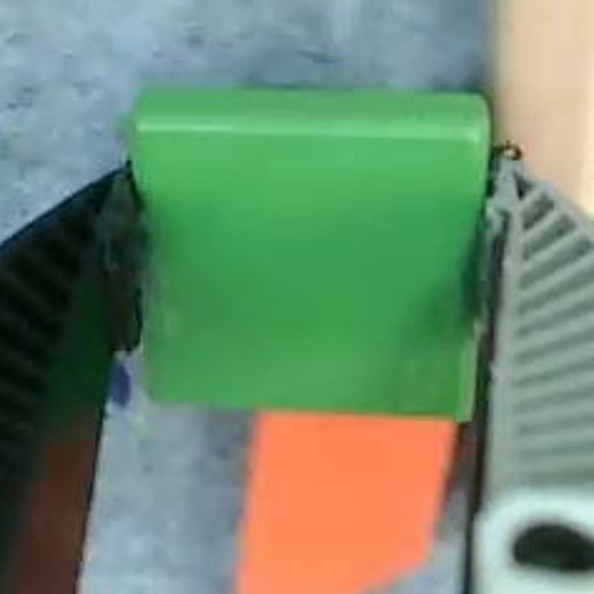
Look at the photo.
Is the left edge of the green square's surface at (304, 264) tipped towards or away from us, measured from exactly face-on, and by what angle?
5° away
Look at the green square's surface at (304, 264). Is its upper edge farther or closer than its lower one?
closer
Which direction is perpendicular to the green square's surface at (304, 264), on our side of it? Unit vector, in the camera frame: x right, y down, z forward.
x=-0.08, y=0.64, z=-0.77
